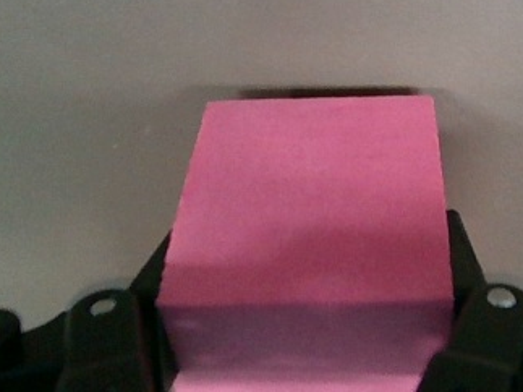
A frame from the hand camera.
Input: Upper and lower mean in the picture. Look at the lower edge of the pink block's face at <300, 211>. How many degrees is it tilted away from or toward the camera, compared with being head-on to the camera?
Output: Toward the camera by 40°.
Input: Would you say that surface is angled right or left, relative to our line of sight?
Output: Left.
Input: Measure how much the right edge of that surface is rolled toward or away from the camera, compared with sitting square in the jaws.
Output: Toward the camera by 2°.
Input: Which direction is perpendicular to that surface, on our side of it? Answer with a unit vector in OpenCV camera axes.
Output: x=-0.15, y=-0.66, z=-0.74
